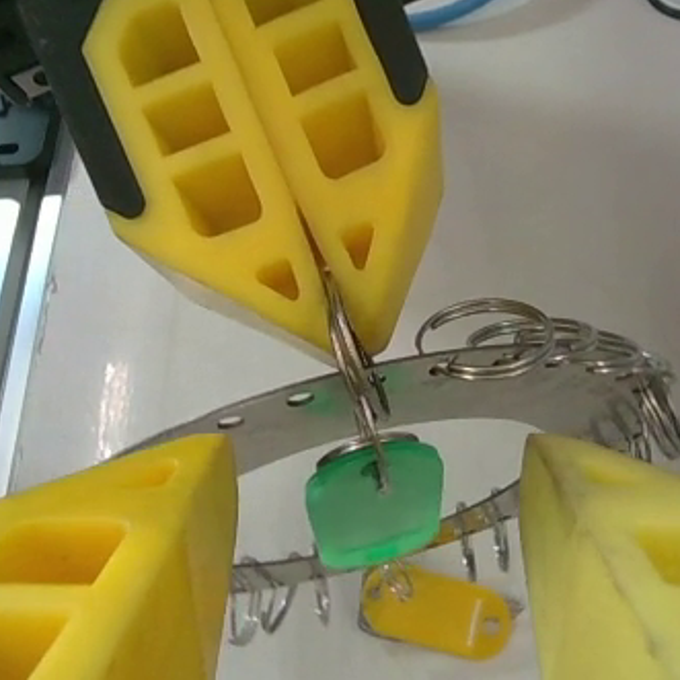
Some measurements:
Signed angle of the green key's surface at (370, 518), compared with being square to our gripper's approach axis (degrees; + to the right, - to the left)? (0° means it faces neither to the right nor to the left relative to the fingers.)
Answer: 1
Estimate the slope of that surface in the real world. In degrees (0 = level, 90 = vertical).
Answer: 61°
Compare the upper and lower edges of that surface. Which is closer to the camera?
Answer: Upper
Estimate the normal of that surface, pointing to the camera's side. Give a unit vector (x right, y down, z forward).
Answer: x=-0.02, y=0.61, z=-0.80
